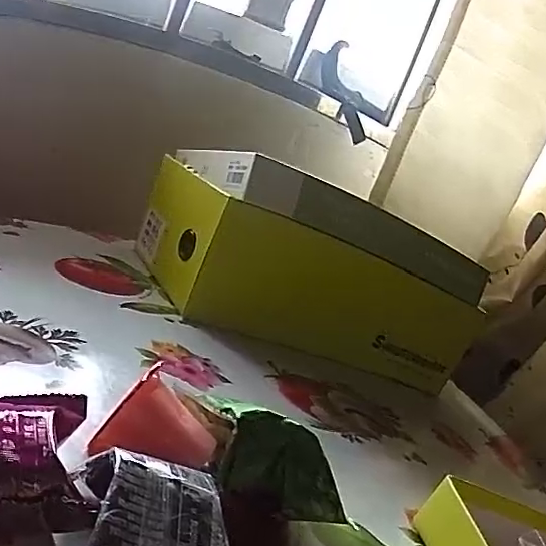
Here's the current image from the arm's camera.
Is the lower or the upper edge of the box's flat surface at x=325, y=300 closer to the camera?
Upper.
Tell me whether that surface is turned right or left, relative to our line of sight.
Right.
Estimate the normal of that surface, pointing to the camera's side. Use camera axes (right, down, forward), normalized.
[0.38, 0.40, -0.83]
